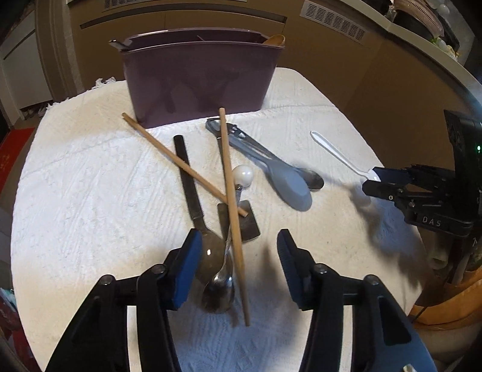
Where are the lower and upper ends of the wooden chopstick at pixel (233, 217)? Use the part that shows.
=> (248, 326) and (221, 107)
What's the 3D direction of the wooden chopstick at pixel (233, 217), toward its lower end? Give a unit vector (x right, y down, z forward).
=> [0.13, 0.88, -0.45]
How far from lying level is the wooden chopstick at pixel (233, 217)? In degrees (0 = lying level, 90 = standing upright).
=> 3°
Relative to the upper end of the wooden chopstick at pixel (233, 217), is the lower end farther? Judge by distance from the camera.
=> no
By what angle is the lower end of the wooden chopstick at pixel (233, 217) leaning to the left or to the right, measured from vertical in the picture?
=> right by 7°
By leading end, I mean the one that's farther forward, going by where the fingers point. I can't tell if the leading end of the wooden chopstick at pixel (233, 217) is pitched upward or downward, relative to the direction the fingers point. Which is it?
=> up
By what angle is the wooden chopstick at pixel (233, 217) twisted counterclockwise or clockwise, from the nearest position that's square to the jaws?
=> CCW by 10°
